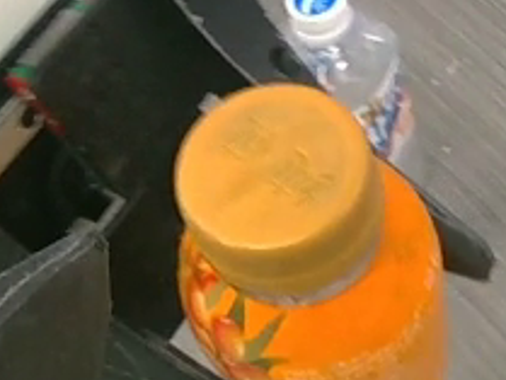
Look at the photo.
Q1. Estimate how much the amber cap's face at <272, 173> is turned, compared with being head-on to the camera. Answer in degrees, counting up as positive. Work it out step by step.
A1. Normal (right, down, forward): [-0.21, -0.48, -0.85]
Result: 30

